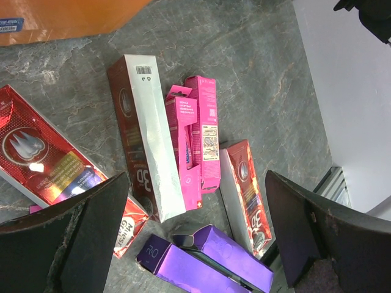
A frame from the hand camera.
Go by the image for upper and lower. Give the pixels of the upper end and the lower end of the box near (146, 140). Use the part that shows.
(128, 54) and (163, 221)
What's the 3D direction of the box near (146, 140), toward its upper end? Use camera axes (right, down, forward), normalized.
(-0.20, -0.98, -0.06)
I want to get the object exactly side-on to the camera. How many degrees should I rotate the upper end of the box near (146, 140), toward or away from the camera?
0°.
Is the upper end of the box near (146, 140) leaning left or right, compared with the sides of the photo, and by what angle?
12° left.
